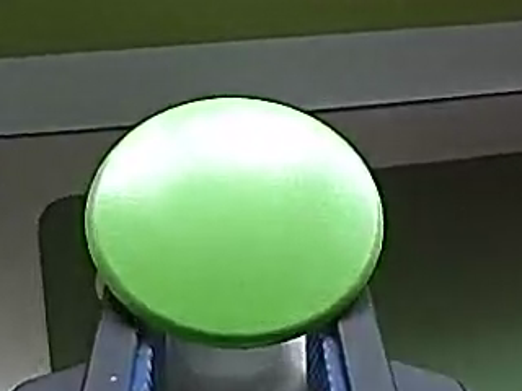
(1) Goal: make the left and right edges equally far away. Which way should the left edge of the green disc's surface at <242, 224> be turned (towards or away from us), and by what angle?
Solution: turn it 4 degrees away from us
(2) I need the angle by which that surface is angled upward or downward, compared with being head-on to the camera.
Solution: 32 degrees up
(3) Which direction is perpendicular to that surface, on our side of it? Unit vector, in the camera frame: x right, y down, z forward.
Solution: (0.07, -0.56, -0.83)
